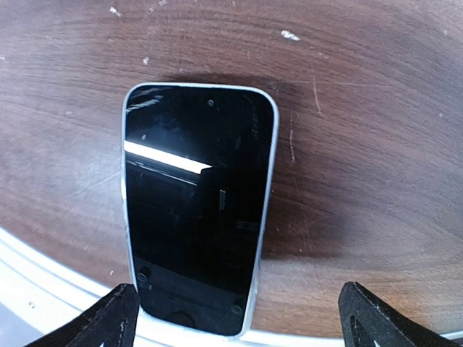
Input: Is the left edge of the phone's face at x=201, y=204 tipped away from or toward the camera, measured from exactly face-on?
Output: Away from the camera.
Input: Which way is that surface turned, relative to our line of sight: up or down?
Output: Down.
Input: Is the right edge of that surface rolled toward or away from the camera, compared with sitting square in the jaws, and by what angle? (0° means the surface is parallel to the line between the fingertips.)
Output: Toward the camera by 6°.
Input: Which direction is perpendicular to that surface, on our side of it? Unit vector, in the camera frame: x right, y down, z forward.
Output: x=-0.13, y=0.24, z=-0.96
